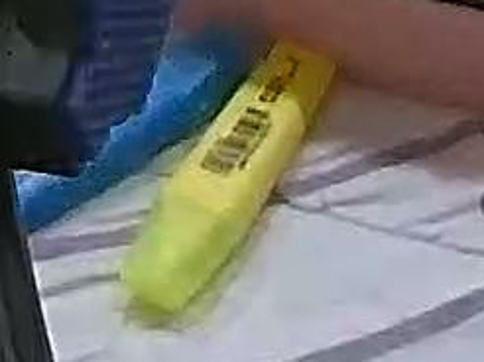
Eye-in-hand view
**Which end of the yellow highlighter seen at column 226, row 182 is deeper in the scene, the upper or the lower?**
upper

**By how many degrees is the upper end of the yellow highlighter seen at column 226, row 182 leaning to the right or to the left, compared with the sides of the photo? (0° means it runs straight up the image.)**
right by 34 deg

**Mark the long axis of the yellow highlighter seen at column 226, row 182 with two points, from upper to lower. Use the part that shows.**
column 312, row 50 and column 139, row 311

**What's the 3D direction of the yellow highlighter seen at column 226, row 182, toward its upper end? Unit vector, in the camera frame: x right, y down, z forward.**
x=0.46, y=-0.75, z=0.47

